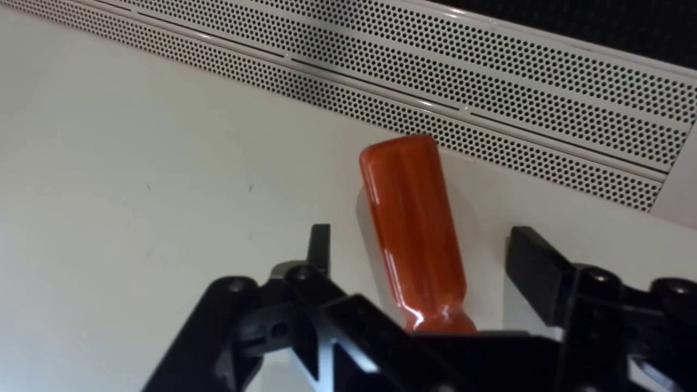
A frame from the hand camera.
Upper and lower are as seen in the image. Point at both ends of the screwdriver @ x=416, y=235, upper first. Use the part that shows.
x=395, y=138 and x=439, y=338

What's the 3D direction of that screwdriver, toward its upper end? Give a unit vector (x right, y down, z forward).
(-0.23, -0.97, -0.11)

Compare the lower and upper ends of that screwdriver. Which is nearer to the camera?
the upper end

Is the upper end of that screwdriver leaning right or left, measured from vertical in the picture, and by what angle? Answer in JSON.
{"direction": "left", "degrees": 12}

